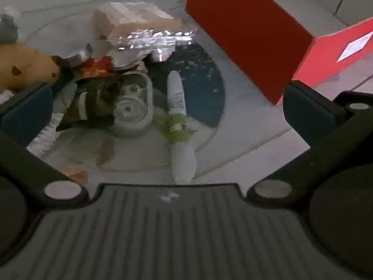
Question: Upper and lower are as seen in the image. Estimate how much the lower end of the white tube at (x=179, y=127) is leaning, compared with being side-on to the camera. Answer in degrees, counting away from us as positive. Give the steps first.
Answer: Ends: lower (x=185, y=184); upper (x=173, y=70)
Axis, upper to lower (right, down, forward): x=0.10, y=0.88, z=-0.47
Result: -31

